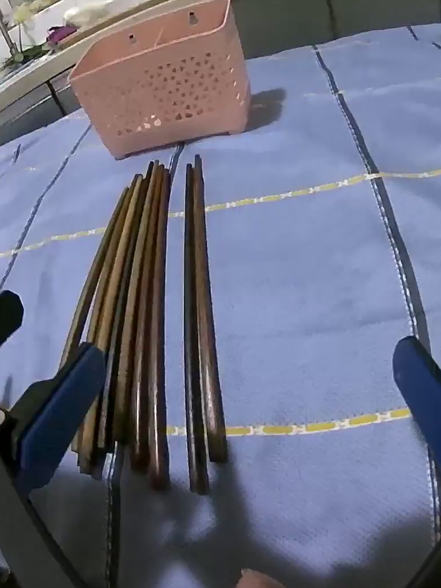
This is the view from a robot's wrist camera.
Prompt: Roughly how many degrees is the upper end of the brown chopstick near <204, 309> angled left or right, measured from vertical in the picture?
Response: 4 degrees left

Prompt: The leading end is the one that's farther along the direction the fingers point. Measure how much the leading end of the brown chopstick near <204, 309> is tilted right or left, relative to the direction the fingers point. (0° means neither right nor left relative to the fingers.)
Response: 9 degrees left

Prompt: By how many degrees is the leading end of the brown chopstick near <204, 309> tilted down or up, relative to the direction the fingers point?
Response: 35 degrees up

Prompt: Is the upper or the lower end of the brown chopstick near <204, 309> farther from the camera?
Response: the upper end

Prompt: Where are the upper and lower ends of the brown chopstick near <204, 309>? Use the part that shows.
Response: <196, 154> and <218, 462>

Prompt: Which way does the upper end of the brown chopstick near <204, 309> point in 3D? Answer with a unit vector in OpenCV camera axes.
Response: x=-0.08, y=-0.83, z=0.55

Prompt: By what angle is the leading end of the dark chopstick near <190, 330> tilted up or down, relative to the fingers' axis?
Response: 35 degrees up

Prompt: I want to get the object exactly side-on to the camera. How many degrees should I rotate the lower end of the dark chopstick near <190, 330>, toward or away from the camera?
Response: turn it 35 degrees away from the camera

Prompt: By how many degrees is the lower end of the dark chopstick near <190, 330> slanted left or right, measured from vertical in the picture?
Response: 2 degrees right

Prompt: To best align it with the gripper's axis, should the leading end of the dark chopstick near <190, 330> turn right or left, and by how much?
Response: turn it 7 degrees right

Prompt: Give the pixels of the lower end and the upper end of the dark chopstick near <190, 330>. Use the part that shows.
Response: <200, 493> and <190, 164>

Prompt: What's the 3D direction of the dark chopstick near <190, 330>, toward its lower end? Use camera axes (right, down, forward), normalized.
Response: x=0.06, y=0.84, z=-0.54

